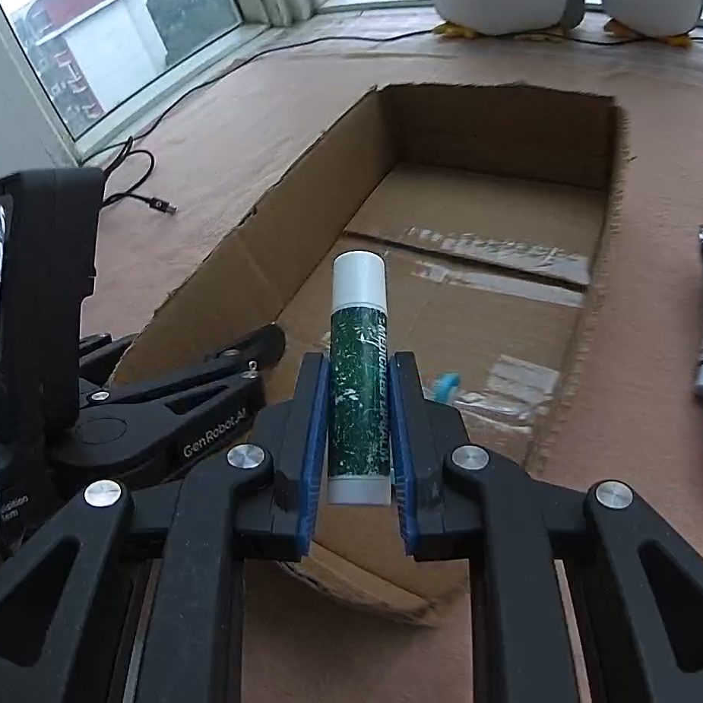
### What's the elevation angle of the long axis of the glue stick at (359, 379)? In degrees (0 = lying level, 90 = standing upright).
9°.

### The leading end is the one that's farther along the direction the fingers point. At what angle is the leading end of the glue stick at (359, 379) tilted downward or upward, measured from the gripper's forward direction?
Upward by 38°.

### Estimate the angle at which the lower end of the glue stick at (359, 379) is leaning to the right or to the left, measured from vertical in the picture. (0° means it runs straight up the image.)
0°.

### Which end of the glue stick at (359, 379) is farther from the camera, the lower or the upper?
The upper end.

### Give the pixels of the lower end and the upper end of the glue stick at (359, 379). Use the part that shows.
(358, 507) and (360, 250)

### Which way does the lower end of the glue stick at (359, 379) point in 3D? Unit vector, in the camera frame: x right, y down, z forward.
[-0.01, 0.92, -0.40]

